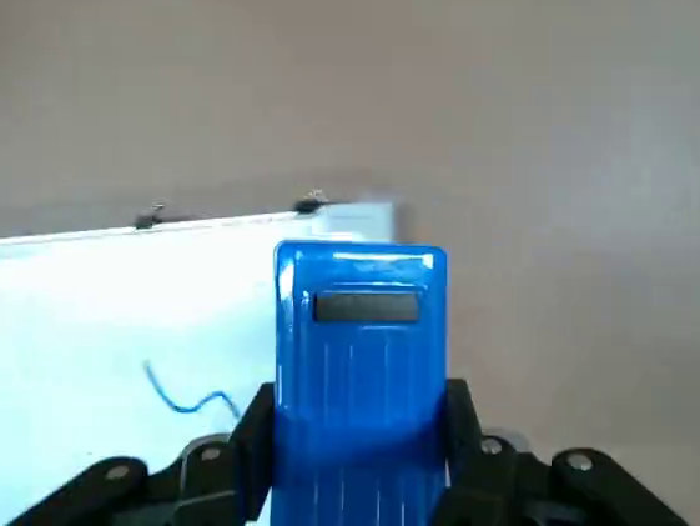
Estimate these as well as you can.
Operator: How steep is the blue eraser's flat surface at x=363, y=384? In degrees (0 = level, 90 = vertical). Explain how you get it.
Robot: Normal (right, down, forward): x=-0.01, y=0.03, z=-1.00
Up: x=-0.23, y=0.01, z=-0.97
Result: 13 degrees
